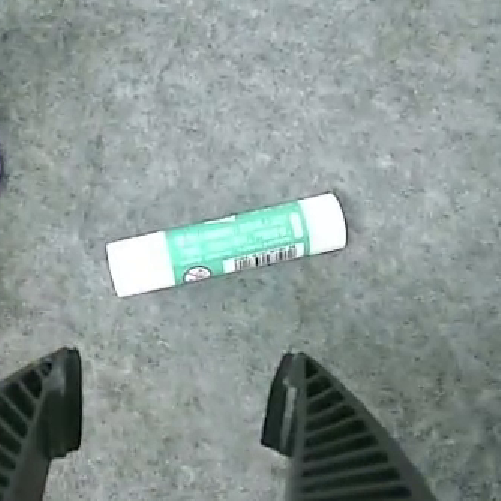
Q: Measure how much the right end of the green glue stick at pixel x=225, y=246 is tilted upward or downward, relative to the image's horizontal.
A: upward by 13°
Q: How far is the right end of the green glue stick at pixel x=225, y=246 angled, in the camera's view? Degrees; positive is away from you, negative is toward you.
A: 9
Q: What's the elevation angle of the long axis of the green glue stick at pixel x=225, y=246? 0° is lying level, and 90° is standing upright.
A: 2°
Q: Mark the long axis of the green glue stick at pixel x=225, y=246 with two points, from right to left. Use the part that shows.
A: x=344, y=218 and x=111, y=272
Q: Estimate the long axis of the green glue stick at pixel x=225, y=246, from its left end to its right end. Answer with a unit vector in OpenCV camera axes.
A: [0.96, -0.23, 0.18]
